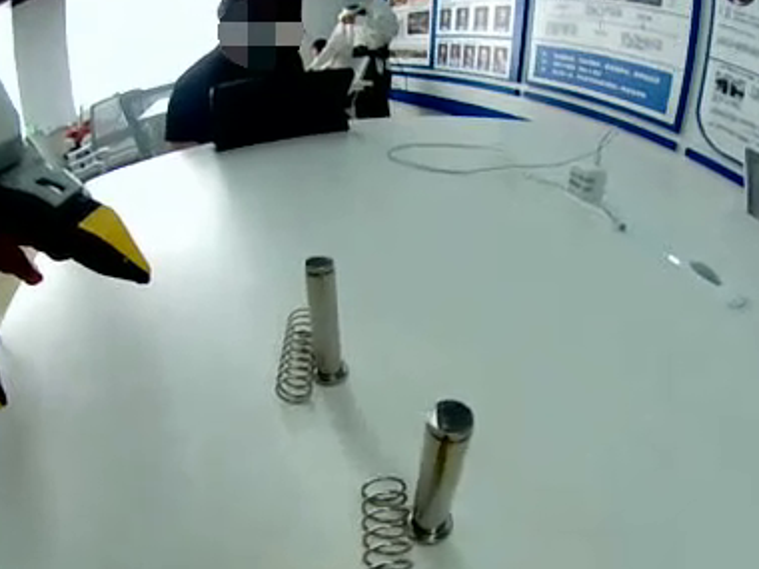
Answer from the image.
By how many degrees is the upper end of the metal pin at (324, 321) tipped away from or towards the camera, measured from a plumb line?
0°.
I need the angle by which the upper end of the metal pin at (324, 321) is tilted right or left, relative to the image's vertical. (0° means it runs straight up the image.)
Left by 6°.
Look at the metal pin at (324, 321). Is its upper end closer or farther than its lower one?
Closer.
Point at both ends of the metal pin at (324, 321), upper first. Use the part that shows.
(319, 257) and (331, 384)
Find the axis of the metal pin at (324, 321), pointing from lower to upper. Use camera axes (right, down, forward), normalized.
(0.00, -0.86, -0.52)
